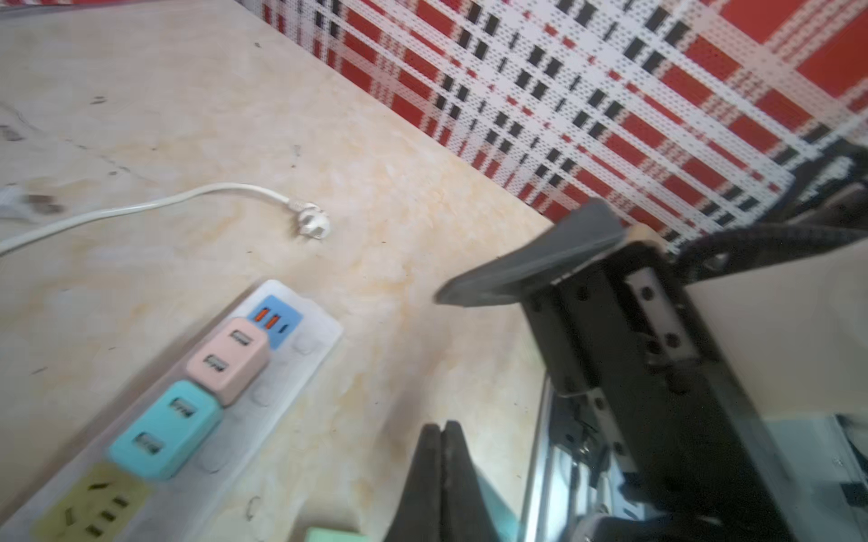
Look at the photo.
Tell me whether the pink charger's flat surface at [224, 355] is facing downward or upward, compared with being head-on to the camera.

Upward.

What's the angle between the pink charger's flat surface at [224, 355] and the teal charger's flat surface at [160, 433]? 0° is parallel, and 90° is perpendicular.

5 degrees.

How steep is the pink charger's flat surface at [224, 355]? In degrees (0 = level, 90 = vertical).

1 degree.

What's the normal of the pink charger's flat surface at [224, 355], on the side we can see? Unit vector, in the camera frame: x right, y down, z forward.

[0.38, -0.52, -0.76]

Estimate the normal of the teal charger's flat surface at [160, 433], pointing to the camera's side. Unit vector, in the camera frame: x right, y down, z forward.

[0.47, -0.48, -0.74]

